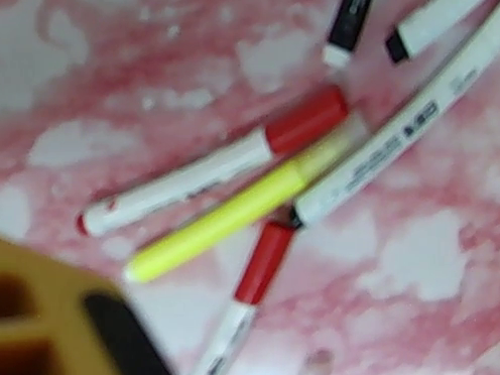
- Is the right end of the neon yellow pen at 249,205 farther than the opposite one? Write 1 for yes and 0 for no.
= 0
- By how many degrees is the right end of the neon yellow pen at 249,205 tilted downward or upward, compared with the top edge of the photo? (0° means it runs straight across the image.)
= upward by 33°
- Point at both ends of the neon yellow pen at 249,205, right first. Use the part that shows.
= 364,122 and 126,275
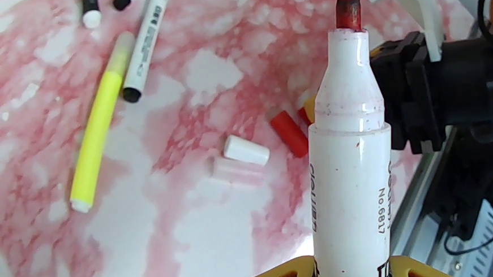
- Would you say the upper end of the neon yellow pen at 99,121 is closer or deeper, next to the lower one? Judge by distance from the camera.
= deeper
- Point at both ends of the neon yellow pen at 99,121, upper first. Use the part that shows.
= 129,32 and 80,211
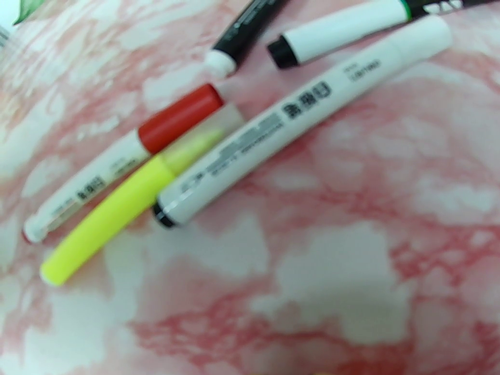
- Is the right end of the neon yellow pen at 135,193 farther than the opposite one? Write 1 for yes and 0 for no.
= 0
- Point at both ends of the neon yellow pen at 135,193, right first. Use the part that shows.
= 239,112 and 46,283
